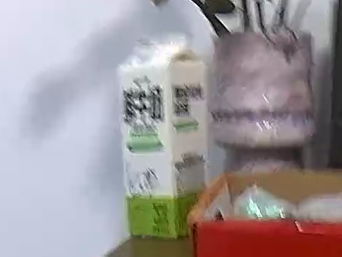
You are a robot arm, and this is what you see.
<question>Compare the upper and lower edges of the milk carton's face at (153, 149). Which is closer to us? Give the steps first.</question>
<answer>Normal (right, down, forward): (-0.60, 0.08, -0.80)
Result: Upper</answer>
